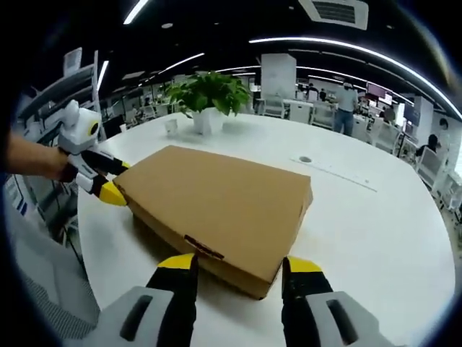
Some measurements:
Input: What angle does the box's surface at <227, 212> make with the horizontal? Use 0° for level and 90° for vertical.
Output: 3 deg
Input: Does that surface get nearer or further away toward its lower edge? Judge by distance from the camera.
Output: nearer
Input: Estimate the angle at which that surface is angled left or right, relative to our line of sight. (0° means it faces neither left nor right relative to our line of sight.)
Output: 6 deg left
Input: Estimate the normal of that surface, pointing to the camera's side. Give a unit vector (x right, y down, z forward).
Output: (-0.06, -0.82, -0.56)
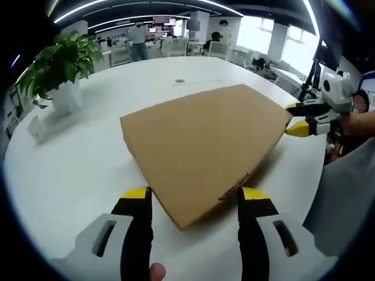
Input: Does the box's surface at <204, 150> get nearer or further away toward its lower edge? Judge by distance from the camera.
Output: nearer
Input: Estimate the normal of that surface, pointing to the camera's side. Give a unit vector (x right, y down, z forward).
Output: (0.07, -0.65, -0.76)
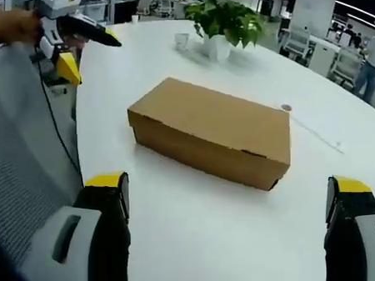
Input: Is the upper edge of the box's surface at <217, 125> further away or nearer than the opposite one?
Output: further away
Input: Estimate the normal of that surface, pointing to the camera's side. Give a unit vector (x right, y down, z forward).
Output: (0.03, -0.69, -0.72)
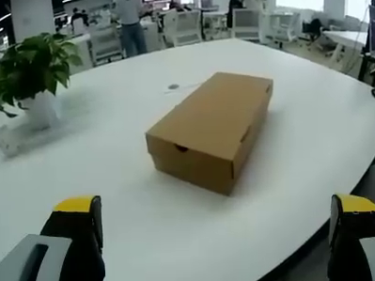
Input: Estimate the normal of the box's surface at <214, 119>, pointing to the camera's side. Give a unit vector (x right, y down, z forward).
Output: (-0.11, -0.76, -0.64)
